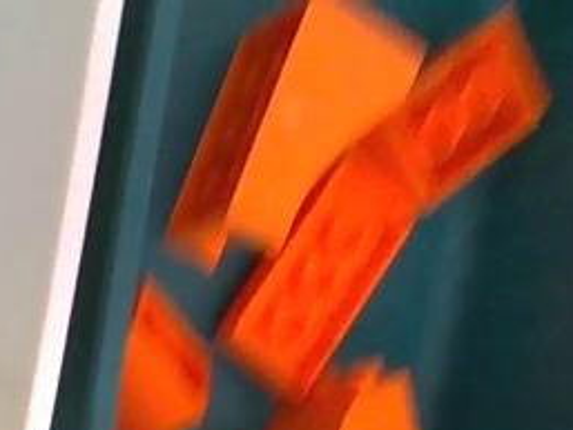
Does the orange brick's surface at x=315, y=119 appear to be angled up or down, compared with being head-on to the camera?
Up
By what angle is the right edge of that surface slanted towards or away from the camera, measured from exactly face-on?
39° away
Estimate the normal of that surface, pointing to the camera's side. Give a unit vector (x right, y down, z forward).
x=0.59, y=-0.21, z=-0.78
